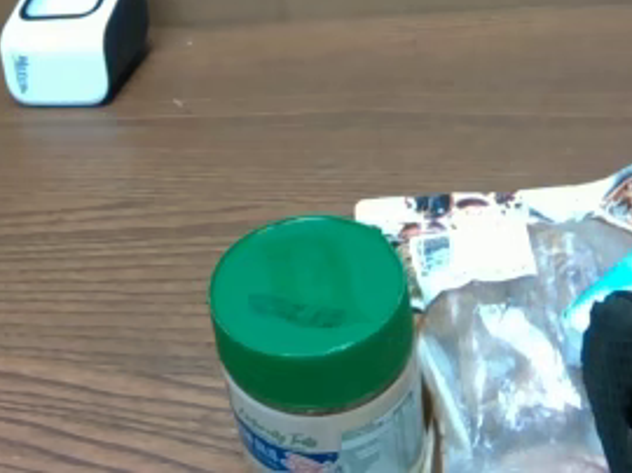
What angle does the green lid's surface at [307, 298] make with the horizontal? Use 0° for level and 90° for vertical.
4°
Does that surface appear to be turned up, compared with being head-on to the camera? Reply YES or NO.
YES
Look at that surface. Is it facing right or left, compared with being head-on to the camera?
left
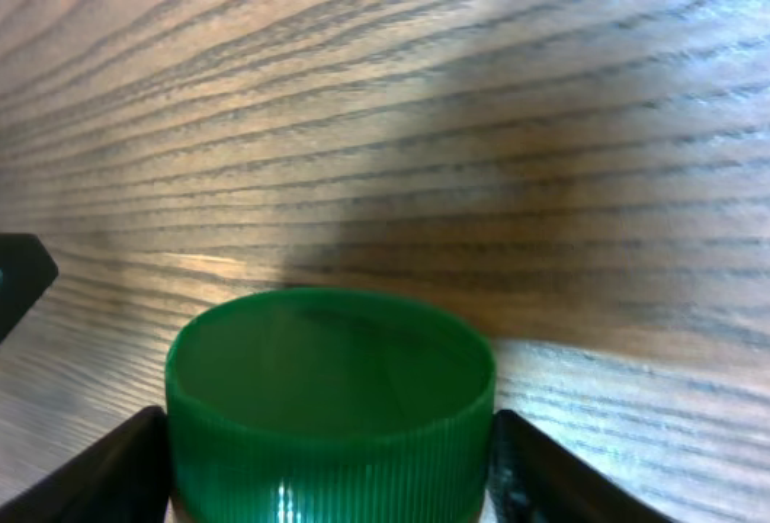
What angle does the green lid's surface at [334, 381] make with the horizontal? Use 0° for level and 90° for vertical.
86°
